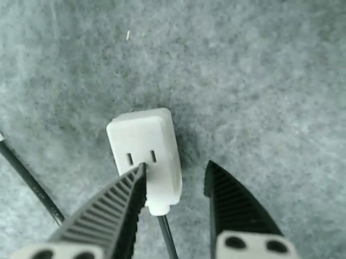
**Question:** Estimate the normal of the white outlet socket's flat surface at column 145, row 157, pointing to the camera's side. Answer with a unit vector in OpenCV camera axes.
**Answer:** (-0.11, 0.36, -0.93)

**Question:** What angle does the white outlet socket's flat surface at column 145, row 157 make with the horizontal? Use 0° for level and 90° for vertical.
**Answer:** 0 degrees

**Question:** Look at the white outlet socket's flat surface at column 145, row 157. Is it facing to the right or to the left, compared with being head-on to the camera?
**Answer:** to the left

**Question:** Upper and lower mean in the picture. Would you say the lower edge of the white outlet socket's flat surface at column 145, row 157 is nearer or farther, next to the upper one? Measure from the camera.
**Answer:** farther

